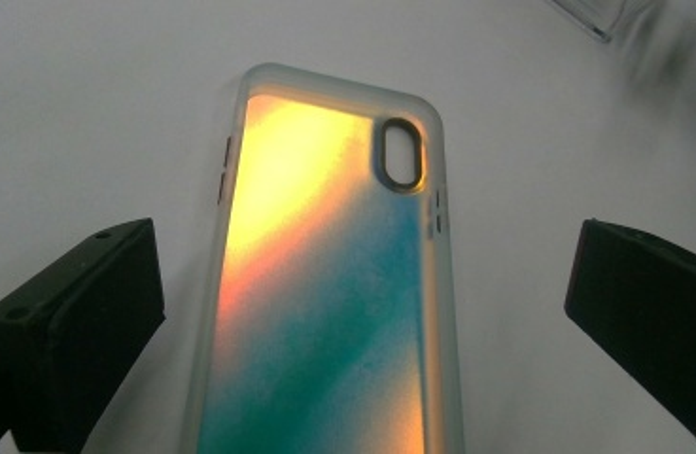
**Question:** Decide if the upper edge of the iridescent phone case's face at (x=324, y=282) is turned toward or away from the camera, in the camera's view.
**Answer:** away

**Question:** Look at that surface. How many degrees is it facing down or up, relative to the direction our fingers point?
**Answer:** up by 40 degrees

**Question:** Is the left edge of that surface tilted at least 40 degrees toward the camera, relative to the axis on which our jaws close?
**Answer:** nope

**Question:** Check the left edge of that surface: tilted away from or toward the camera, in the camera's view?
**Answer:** toward

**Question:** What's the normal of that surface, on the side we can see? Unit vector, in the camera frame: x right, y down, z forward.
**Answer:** x=0.33, y=-0.37, z=-0.87

